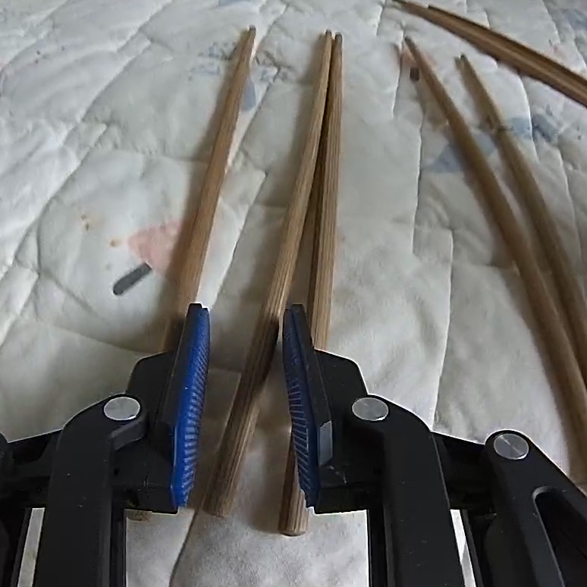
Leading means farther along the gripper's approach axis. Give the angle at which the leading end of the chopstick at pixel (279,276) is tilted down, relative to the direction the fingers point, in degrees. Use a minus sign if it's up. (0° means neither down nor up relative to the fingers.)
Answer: -33
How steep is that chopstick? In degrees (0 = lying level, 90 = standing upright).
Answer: 0°
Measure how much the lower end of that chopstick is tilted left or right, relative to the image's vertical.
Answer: 14° left
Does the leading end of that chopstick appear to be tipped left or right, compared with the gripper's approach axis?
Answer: Right
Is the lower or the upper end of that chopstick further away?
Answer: Upper
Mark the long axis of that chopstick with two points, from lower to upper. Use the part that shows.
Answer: (215,515) and (335,33)
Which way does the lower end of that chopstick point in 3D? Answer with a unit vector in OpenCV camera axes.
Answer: [-0.18, 0.84, -0.51]
